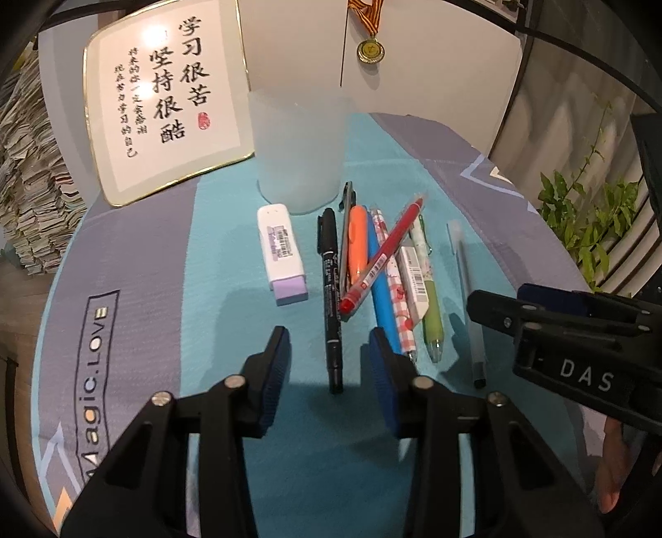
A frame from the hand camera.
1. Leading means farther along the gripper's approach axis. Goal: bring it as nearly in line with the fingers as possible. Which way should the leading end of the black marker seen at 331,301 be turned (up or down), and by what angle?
turn it 41 deg down
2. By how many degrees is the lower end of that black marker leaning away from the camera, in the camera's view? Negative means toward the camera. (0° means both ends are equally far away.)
-31
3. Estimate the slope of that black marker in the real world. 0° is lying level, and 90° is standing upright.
3 deg
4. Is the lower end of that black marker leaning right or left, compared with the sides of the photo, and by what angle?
3 deg right
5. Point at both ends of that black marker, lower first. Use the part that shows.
336,393 and 326,208
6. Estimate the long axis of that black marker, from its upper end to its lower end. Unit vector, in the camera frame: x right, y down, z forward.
x=0.04, y=0.83, z=-0.56
